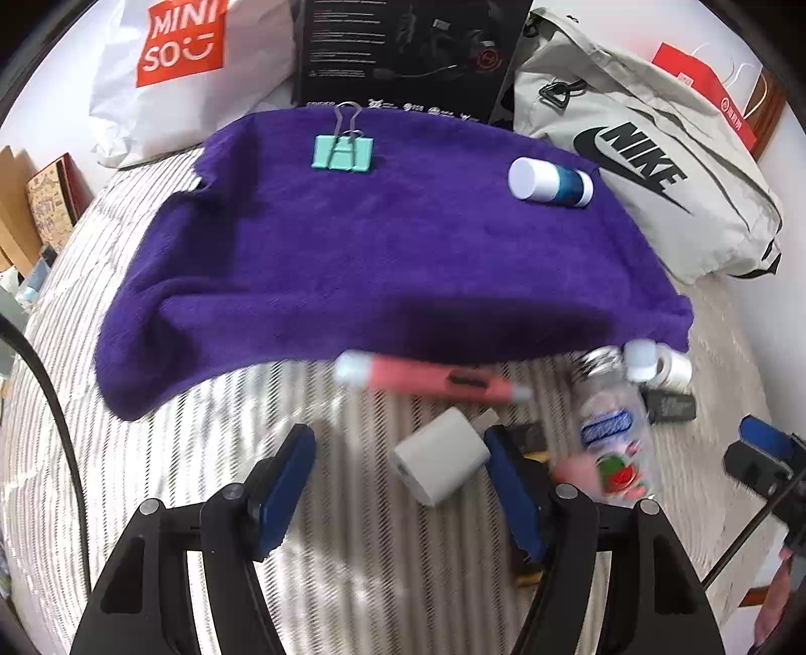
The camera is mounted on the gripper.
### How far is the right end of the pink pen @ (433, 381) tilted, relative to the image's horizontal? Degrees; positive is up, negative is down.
-9

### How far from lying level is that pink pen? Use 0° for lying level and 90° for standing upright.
2 degrees.

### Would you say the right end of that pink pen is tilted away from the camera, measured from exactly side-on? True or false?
True.

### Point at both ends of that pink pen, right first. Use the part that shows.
(532, 396) and (335, 364)

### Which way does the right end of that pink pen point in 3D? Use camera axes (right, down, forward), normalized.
(0.98, 0.18, 0.12)

